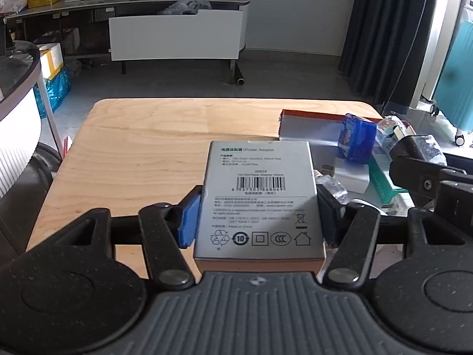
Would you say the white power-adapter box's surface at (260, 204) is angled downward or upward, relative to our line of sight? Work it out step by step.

Normal (right, down, forward): x=-0.06, y=-0.61, z=-0.79
Result: upward

